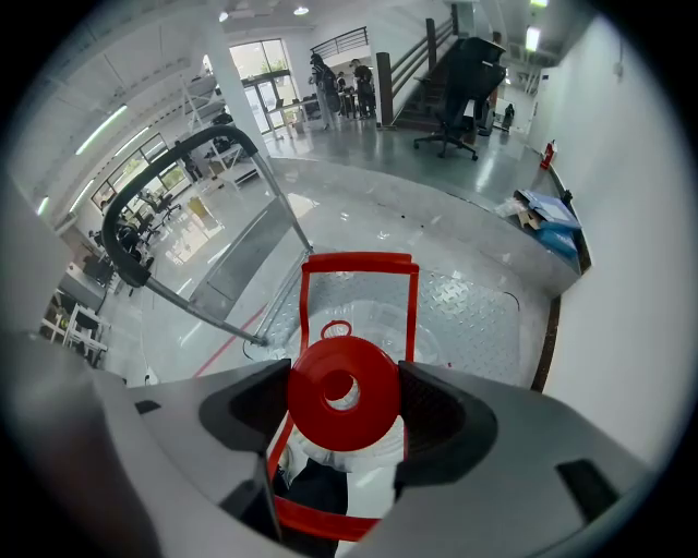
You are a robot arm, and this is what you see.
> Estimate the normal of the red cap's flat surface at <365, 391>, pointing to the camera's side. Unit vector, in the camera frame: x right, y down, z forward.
(-0.09, -0.36, -0.93)
